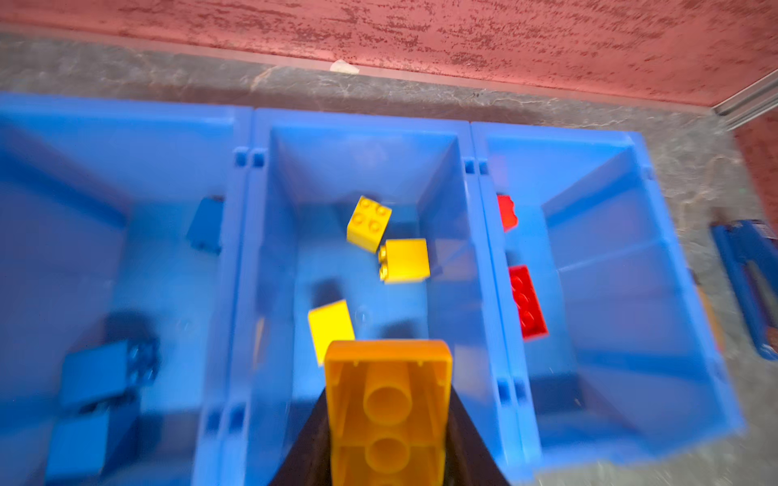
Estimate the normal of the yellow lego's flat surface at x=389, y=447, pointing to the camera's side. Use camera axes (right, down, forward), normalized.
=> (0.03, 0.14, -0.99)
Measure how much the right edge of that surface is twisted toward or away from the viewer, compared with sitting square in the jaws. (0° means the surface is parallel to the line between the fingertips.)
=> 0°
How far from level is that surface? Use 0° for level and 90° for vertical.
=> 26°
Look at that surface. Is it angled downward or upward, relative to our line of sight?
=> downward
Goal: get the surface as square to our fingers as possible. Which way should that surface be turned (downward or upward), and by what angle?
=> turn it downward by 19°
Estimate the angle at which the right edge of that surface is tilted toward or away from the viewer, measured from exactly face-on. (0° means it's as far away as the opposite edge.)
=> away from the viewer by 2°
